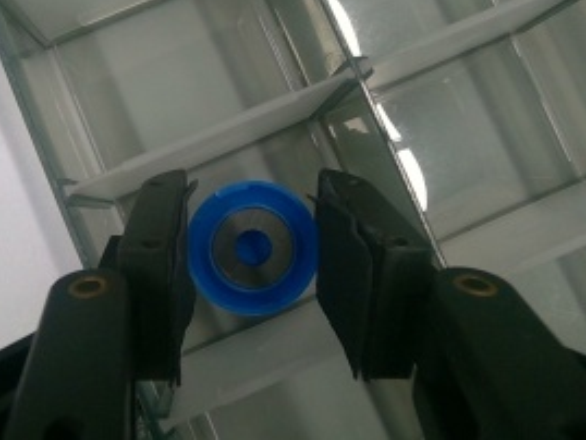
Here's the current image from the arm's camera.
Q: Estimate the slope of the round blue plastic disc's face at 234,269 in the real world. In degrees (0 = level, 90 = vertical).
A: 3 deg
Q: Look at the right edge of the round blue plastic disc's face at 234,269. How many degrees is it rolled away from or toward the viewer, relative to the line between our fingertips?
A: 2 deg toward
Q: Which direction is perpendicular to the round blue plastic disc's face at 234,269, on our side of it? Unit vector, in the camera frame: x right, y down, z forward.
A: x=0.15, y=0.05, z=-0.99
